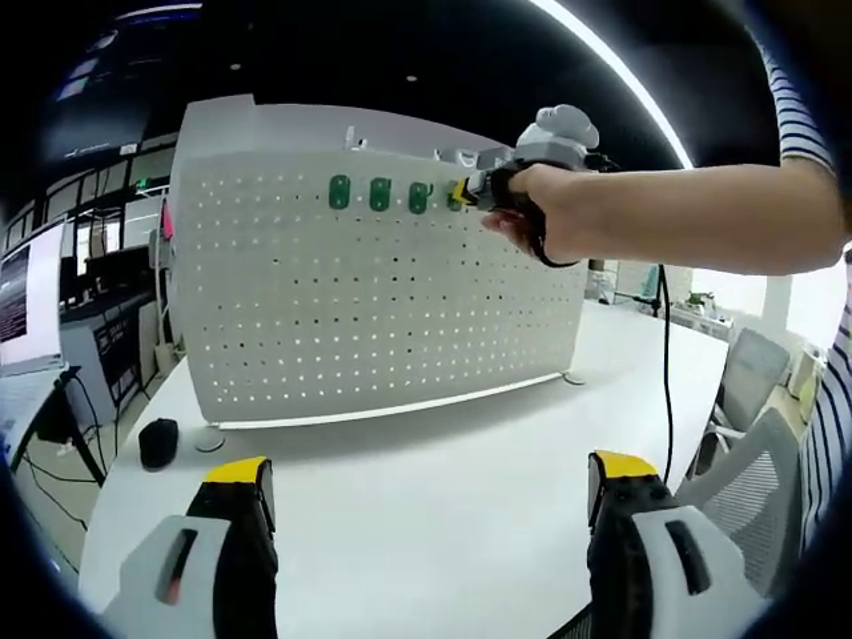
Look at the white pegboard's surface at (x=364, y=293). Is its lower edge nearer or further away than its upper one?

Further away.

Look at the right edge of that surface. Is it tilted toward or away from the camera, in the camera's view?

Away.

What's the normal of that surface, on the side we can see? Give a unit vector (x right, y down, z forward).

[0.40, 0.25, -0.88]

